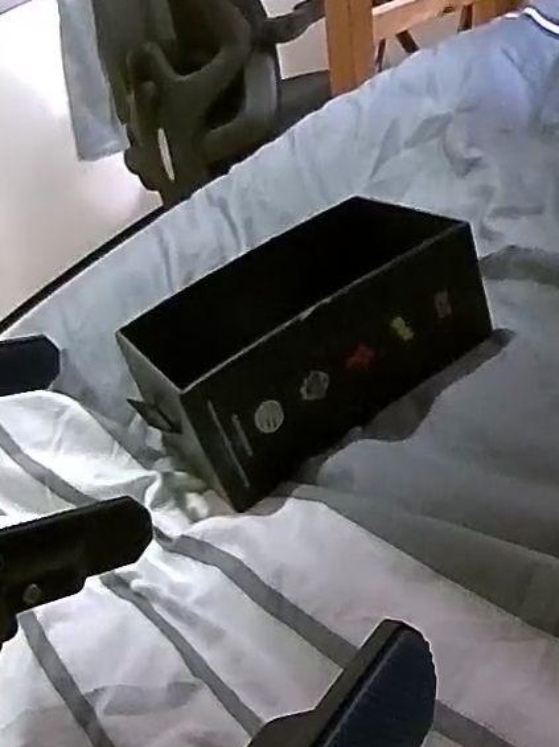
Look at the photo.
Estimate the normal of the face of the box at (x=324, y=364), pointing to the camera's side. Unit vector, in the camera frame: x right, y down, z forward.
[0.43, 0.25, -0.87]
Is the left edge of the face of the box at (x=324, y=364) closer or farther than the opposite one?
closer
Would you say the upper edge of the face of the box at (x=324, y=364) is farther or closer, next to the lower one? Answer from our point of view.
closer
